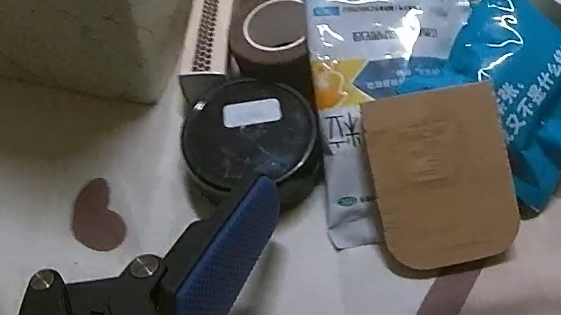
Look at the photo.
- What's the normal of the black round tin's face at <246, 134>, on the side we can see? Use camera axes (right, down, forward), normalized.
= (-0.15, -0.46, -0.88)
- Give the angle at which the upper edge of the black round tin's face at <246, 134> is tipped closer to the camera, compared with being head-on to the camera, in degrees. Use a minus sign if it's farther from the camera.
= -31
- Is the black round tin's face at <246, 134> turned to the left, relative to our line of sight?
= Yes
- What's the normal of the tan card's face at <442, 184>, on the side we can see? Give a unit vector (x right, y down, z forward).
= (-0.25, 0.00, -0.97)
